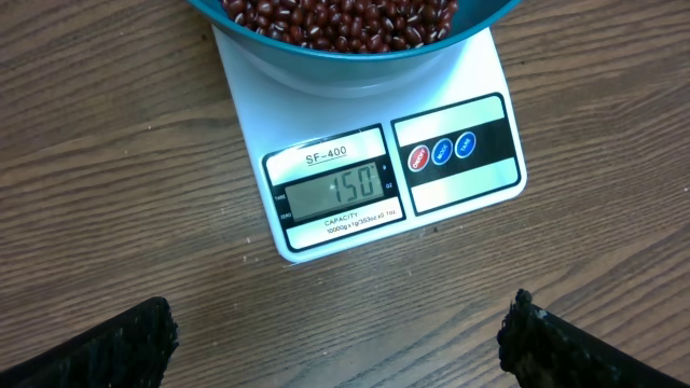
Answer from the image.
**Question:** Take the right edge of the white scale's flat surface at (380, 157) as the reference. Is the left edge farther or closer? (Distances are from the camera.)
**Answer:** Closer.

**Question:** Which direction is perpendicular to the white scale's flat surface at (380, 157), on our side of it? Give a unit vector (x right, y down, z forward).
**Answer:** [0.11, 0.04, -0.99]

